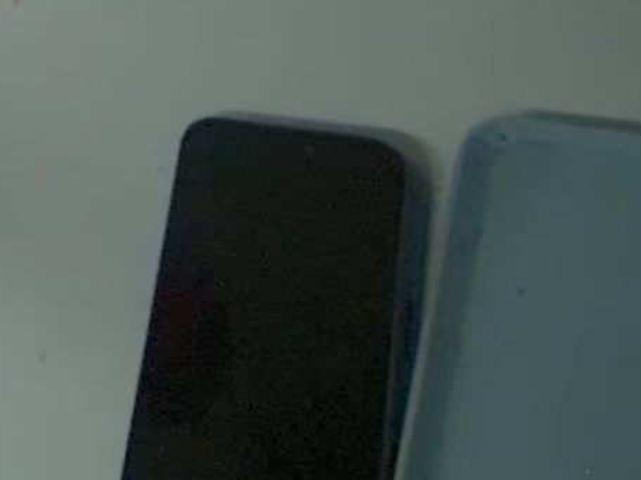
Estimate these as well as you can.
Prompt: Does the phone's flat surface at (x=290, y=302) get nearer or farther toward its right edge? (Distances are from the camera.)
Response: Nearer.

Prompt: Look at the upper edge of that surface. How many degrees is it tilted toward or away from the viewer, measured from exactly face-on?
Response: Away from the viewer by 25°.

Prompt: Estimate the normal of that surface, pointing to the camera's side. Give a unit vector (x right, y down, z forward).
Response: (-0.47, -0.39, -0.79)

